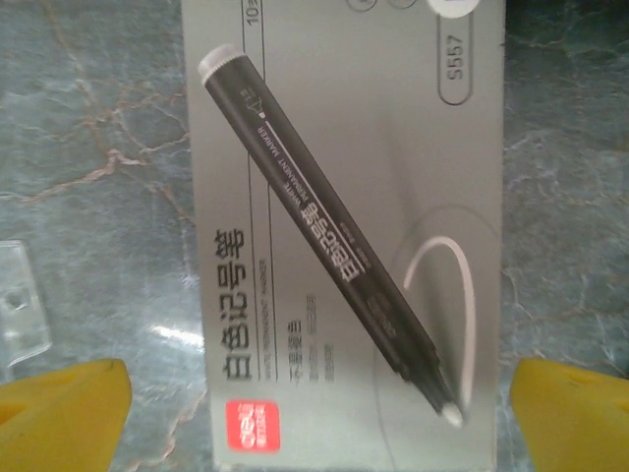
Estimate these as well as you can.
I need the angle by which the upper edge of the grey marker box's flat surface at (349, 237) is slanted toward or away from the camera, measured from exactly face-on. 7 degrees toward
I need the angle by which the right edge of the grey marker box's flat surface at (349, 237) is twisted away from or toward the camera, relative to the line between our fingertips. 3 degrees toward
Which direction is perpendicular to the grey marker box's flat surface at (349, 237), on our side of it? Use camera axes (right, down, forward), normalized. x=-0.06, y=0.12, z=-0.99
